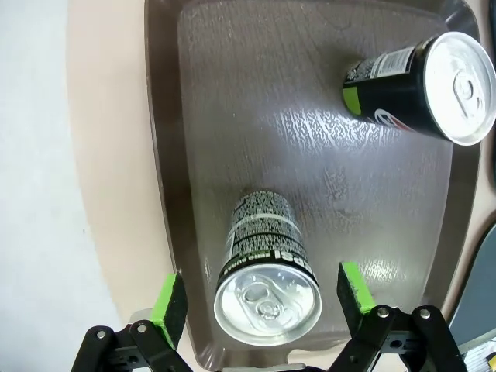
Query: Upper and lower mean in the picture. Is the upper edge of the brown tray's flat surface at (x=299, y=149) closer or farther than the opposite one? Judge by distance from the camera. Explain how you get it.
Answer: Normal (right, down, forward): (0.01, 0.30, -0.96)
Result: closer
